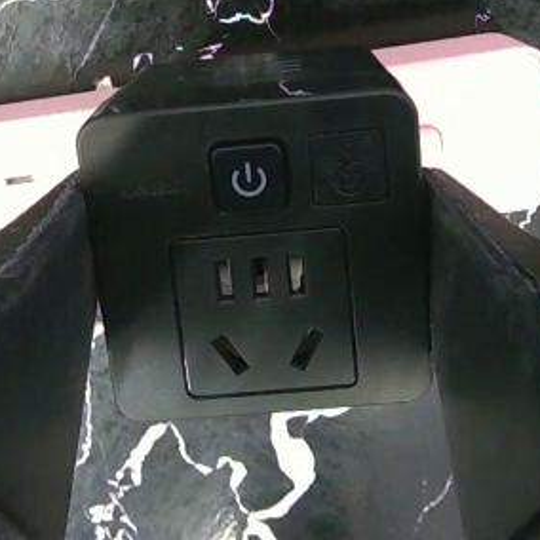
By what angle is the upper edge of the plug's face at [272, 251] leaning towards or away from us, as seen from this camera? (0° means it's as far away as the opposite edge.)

20 deg towards us

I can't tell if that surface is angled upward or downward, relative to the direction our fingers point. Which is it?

upward

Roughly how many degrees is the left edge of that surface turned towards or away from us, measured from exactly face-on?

0 deg

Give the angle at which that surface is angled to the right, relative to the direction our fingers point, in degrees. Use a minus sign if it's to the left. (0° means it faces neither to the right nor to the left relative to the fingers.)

0

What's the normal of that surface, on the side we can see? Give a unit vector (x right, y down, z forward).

(0.00, 0.37, -0.93)

